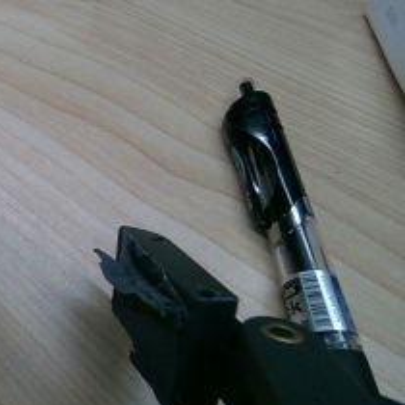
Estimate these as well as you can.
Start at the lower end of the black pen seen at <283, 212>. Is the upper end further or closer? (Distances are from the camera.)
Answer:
further
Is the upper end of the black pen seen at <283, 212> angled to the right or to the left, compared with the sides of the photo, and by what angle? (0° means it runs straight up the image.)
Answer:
20° to the left
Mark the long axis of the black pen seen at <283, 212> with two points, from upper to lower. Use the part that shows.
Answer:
<237, 84> and <333, 352>
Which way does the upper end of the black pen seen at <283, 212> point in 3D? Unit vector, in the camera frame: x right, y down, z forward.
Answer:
(-0.19, -0.82, 0.54)
